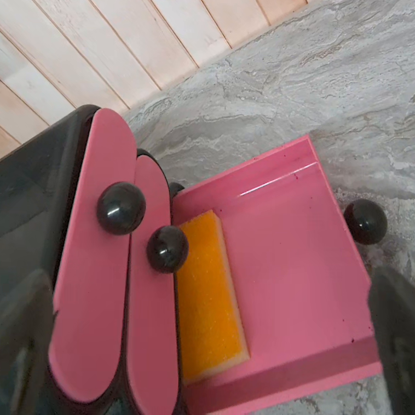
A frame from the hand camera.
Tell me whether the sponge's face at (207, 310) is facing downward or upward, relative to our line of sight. Up.
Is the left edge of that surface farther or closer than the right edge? Farther.
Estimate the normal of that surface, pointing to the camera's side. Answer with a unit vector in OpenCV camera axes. (-0.50, -0.46, -0.74)
